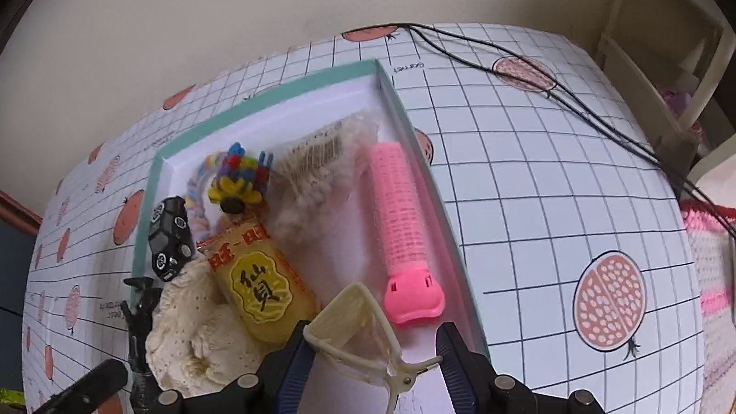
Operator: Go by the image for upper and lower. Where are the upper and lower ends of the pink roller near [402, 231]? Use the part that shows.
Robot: [385, 142] and [417, 321]
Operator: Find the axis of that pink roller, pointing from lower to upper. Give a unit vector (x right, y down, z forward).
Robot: (-0.11, -0.84, 0.53)
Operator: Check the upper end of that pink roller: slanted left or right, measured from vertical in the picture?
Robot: Left.
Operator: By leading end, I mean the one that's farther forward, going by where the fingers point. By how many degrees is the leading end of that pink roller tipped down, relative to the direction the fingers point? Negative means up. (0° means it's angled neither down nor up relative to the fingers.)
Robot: -52
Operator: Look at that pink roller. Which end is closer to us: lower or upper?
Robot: The lower end.
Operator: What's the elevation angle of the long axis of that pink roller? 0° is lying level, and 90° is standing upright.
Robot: 3°.
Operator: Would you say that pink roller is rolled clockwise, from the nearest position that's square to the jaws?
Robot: No.
